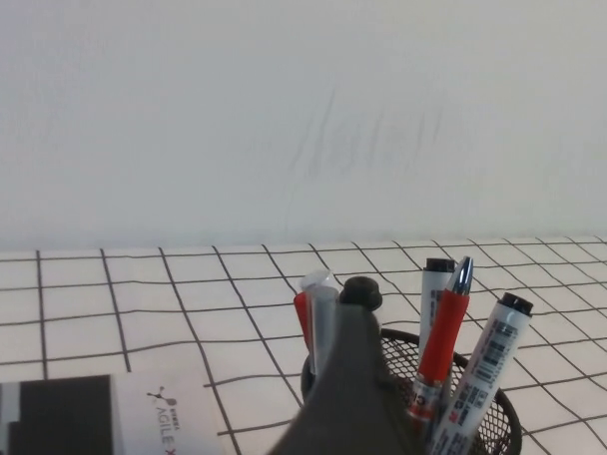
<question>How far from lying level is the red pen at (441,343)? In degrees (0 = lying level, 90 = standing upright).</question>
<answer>73 degrees</answer>
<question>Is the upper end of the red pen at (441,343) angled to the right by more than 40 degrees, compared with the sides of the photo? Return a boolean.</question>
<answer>False</answer>
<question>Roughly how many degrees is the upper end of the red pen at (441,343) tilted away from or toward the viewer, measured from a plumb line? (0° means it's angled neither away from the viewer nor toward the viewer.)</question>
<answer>17 degrees away from the viewer</answer>
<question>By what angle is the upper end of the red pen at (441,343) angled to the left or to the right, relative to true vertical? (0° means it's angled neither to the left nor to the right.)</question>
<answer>2 degrees to the left</answer>
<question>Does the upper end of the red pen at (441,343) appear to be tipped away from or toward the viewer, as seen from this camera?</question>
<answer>Toward the viewer</answer>
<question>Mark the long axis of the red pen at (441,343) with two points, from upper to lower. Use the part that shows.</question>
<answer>(465,256) and (415,433)</answer>
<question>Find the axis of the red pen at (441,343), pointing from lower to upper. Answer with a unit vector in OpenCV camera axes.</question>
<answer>[0.24, -0.96, -0.13]</answer>
